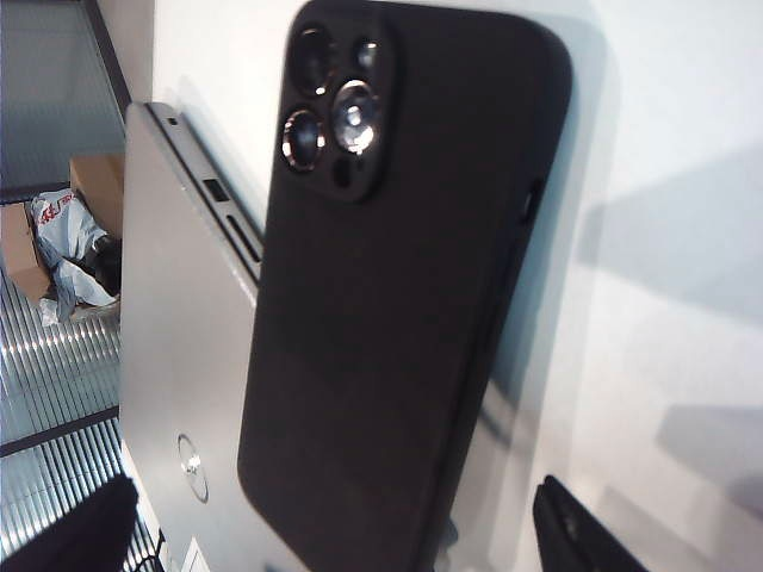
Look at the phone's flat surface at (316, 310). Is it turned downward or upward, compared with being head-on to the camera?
Down.
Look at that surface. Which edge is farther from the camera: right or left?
The left edge.
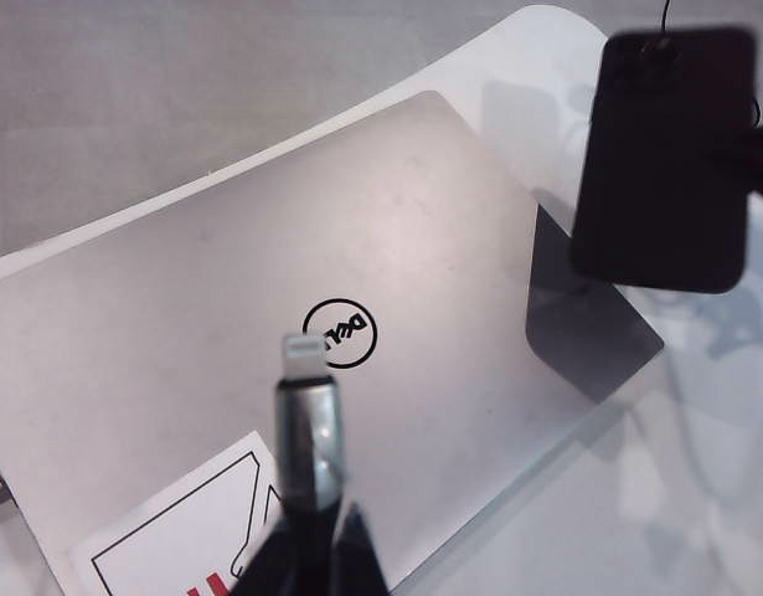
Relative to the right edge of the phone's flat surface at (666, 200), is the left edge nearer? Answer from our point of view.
Yes.
